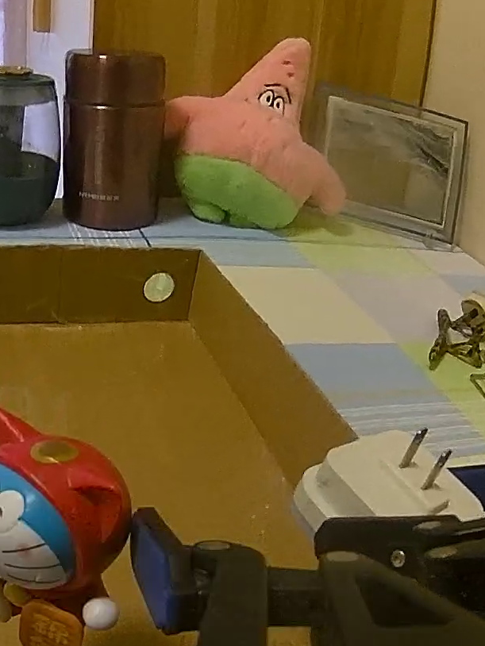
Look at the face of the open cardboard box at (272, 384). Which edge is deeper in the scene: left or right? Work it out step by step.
Normal (right, down, forward): (-0.88, -0.03, -0.47)
Result: Left
